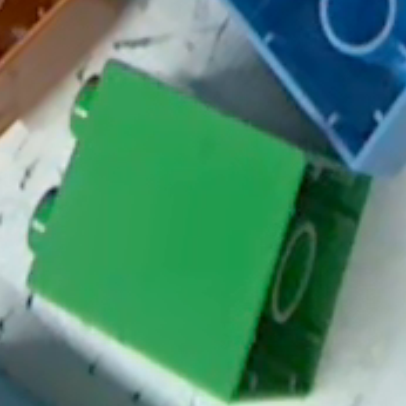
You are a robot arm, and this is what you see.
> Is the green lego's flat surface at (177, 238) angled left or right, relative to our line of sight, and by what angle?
left by 25°
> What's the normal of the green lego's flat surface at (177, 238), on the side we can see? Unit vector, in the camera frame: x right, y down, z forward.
[-0.40, -0.08, -0.91]
